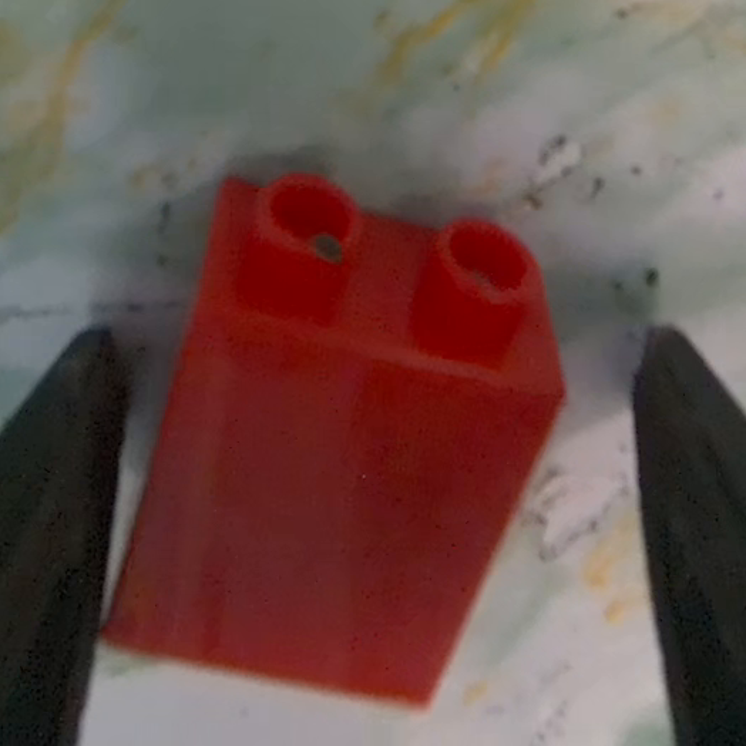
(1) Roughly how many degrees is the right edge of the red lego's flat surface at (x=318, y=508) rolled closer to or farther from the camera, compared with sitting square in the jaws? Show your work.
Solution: Normal (right, down, forward): (0.05, 0.69, -0.72)
Line between the fingertips: (1.00, -0.01, 0.01)
Result: 2 degrees farther from the camera
